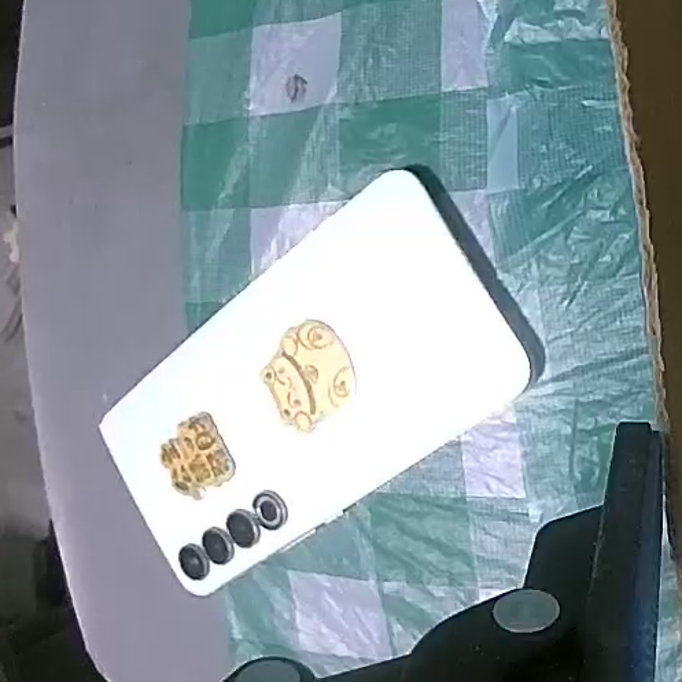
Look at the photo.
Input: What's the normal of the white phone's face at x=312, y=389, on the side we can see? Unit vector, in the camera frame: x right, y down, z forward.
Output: [-0.49, 0.07, -0.87]
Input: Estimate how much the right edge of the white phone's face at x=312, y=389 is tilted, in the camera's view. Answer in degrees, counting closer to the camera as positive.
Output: 31
